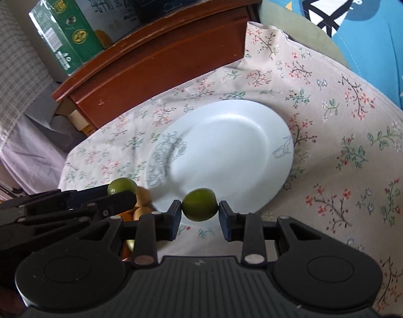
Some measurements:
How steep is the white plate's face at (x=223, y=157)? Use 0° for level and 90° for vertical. 1 degree.
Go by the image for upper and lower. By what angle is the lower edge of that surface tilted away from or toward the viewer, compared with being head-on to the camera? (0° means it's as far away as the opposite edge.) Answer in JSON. {"direction": "toward", "degrees": 37}
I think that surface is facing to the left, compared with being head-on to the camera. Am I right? Yes.
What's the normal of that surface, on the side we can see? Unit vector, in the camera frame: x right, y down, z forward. [-0.36, -0.57, -0.74]
